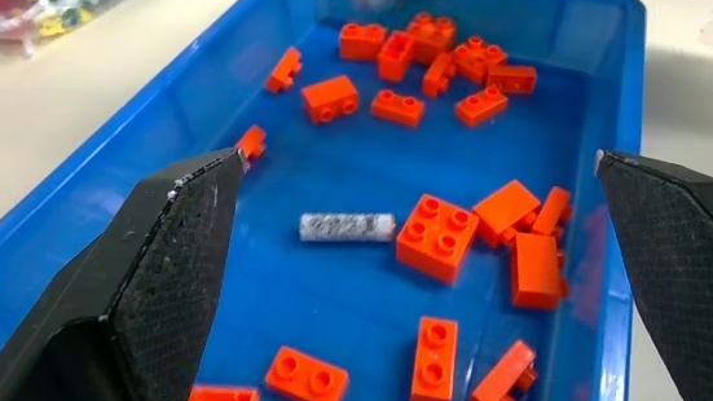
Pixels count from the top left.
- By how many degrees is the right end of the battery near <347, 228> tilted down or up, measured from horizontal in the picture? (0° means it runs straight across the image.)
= 1° down
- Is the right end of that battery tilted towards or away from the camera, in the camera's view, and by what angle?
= 8° towards
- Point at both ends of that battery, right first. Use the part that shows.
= <395, 228> and <299, 227>
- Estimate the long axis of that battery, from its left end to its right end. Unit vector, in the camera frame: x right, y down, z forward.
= [0.99, 0.01, -0.12]
